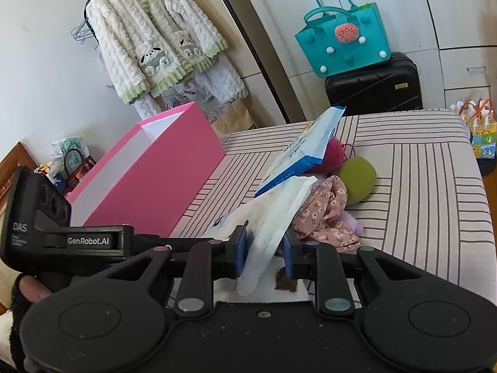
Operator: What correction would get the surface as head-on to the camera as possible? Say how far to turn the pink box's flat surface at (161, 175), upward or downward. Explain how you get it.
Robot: Normal (right, down, forward): [0.80, 0.00, -0.61]
Result: Turn it 2° downward
